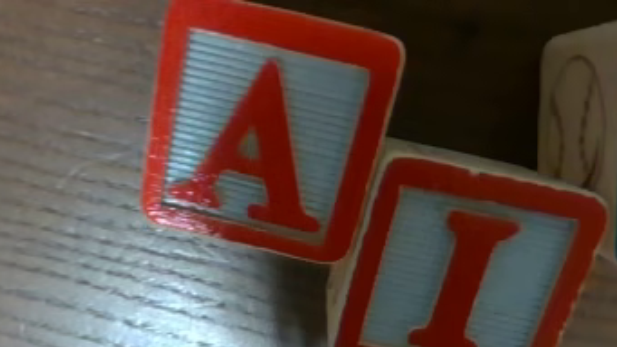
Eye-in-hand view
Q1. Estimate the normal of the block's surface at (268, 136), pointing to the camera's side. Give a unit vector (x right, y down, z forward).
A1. [-0.03, 0.12, -0.99]

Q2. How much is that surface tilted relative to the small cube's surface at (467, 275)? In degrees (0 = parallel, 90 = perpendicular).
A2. 1 degree.

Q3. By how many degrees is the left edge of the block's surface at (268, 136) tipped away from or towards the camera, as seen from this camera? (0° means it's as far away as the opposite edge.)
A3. Away by 5 degrees.

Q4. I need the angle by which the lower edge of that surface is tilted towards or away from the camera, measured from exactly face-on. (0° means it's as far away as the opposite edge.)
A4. Away by 3 degrees.

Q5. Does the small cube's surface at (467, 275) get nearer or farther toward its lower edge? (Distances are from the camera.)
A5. Farther.

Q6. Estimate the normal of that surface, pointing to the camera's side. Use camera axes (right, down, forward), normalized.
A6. [-0.02, 0.13, -0.99]

